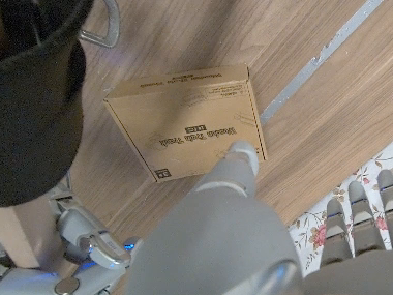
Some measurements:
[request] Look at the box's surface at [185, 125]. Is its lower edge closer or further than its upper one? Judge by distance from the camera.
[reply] further
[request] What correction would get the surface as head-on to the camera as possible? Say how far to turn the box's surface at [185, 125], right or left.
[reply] turn it 12° right
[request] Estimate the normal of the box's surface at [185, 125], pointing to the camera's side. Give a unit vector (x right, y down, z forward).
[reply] [-0.15, 0.49, -0.86]
